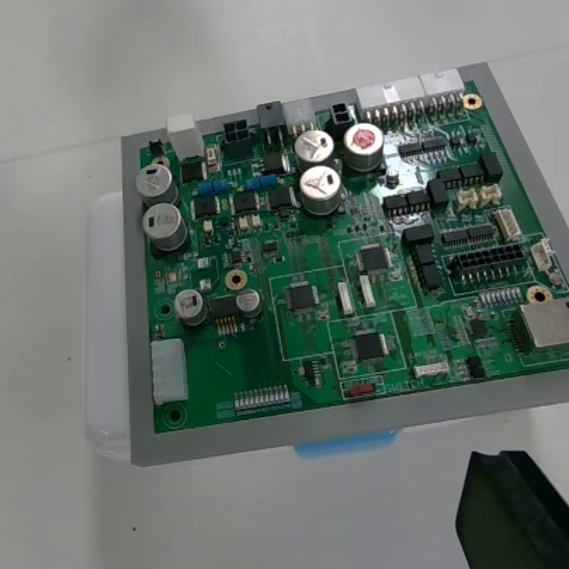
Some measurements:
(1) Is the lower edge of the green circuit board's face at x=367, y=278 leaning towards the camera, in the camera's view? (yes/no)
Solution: Yes.
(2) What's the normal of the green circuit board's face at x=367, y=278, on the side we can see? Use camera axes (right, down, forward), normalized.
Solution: (-0.09, -0.34, -0.93)
